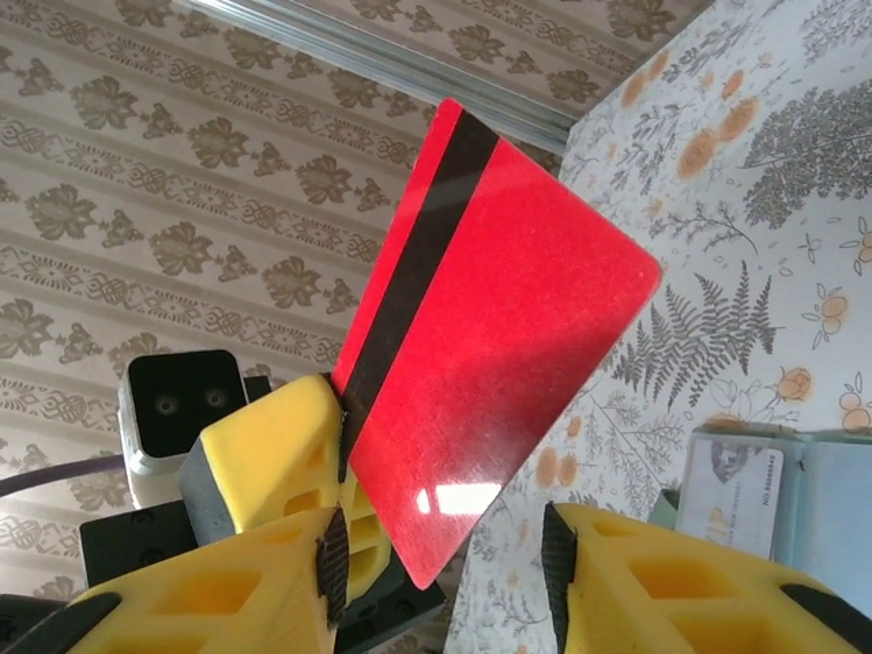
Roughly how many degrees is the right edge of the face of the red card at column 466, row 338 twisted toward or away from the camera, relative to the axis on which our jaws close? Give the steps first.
Normal (right, down, forward): x=-0.76, y=0.08, z=-0.65
Line between the fingertips: x=1.00, y=-0.02, z=-0.01
Result: 49 degrees toward the camera
